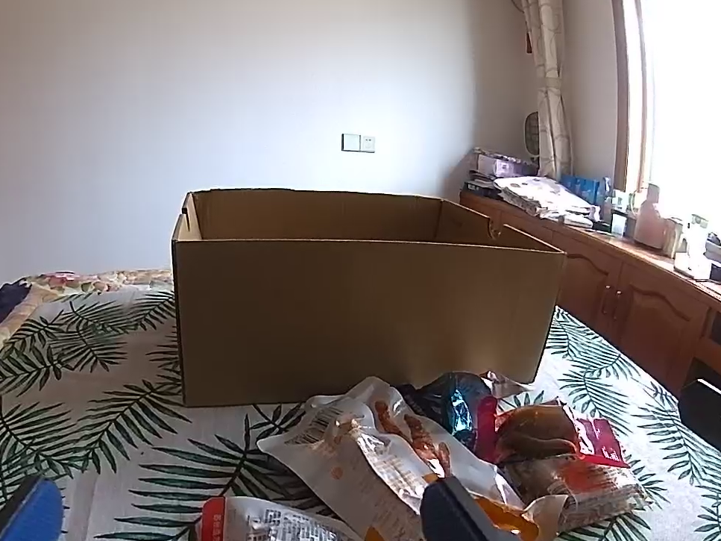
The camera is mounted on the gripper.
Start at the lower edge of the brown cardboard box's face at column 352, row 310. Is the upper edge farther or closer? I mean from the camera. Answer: Closer.
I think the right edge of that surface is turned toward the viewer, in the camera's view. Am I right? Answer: No.
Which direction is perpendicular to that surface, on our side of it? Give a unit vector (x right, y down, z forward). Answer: (0.31, 0.35, -0.89)
